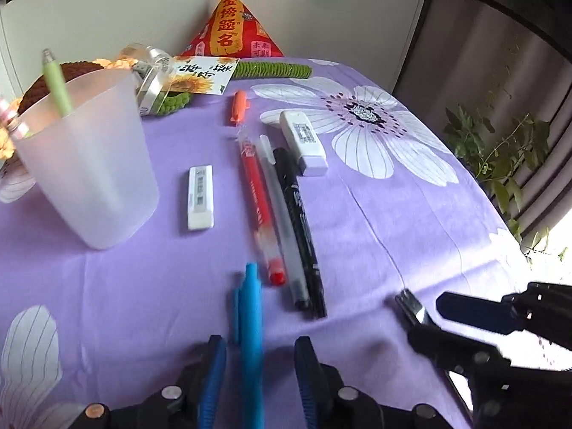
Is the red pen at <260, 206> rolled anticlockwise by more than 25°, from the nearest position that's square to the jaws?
No
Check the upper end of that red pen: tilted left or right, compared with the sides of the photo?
Left
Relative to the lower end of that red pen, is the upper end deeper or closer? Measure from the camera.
Deeper
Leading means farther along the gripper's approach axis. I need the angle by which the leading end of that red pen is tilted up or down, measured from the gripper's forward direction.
Up by 51°
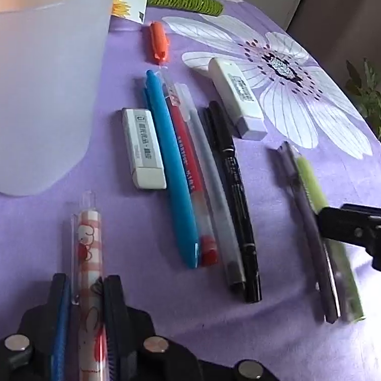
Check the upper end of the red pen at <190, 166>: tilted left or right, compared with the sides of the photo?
Left
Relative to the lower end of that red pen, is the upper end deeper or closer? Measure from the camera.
Deeper
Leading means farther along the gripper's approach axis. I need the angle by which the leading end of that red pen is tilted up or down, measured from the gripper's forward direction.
Up by 47°
